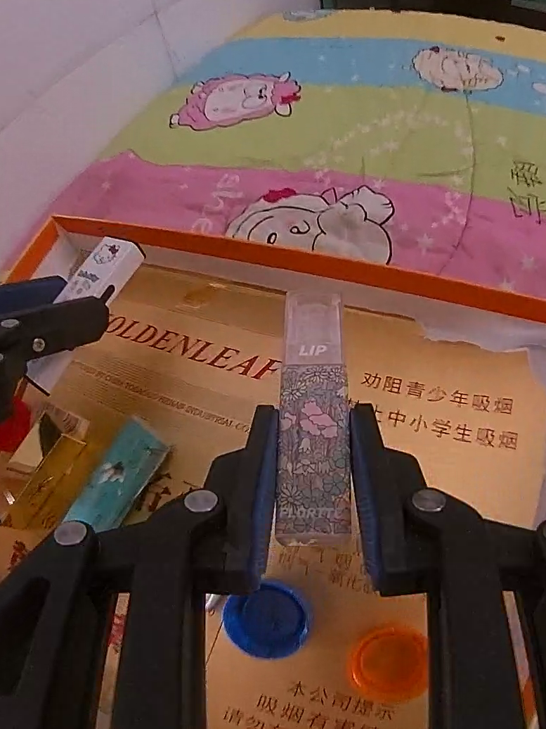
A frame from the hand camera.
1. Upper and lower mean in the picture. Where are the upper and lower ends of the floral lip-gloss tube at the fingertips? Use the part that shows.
(313,292) and (316,545)
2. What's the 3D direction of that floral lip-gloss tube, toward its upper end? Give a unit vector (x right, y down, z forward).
[0.04, -0.87, 0.49]
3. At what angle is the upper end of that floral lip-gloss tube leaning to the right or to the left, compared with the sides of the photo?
1 deg left
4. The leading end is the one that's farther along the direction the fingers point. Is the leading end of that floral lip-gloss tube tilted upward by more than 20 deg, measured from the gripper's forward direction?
yes
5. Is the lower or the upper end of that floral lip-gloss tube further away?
upper
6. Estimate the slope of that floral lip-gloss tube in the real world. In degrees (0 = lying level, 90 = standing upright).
2 deg
